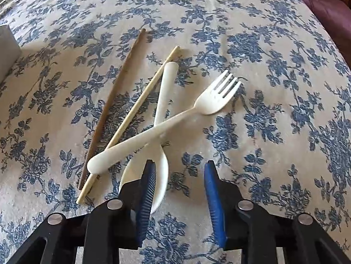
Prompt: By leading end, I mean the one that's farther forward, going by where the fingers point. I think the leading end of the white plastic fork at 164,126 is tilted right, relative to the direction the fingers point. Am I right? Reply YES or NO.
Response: YES

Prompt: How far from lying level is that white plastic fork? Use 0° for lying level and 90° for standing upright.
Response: 5 deg

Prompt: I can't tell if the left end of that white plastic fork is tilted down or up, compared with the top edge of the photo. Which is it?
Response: down

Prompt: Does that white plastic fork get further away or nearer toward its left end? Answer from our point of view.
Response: nearer

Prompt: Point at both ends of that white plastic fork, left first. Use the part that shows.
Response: 87,169 and 241,83

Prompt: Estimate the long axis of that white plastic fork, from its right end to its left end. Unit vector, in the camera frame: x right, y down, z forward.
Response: [-0.80, 0.47, -0.37]

